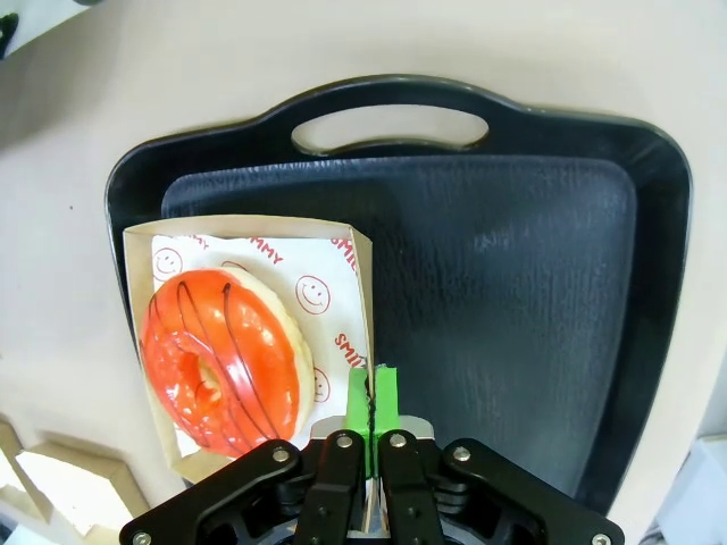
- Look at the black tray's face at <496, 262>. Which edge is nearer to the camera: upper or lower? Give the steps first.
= Normal (right, down, forward): [-0.10, 0.30, -0.95]
Result: upper
